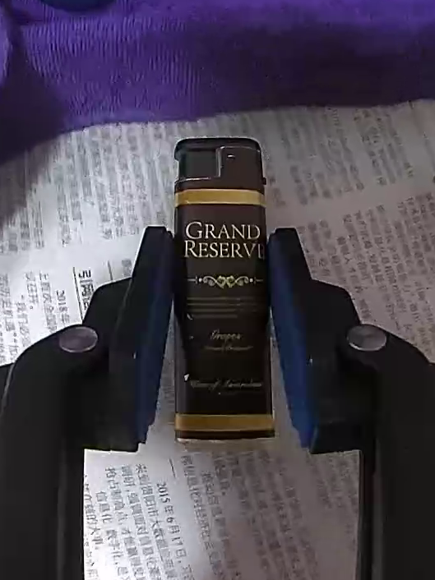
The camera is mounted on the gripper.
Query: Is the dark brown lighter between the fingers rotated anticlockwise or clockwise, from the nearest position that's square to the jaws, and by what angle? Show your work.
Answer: Ends: upper 217,138; lower 226,439
Axis, lower to upper (right, down, forward): (-0.03, -0.99, 0.13)
Fingers: (-0.01, -0.58, 0.82)
Result: Anticlockwise by 2 degrees.
